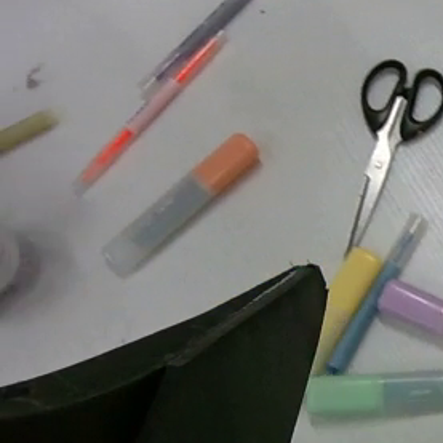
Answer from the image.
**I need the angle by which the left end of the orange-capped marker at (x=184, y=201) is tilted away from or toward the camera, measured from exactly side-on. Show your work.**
Ends: left (x=109, y=266); right (x=252, y=141)
Axis, right to left (right, down, forward): [-0.71, 0.70, 0.08]
Result: Away by 6 deg

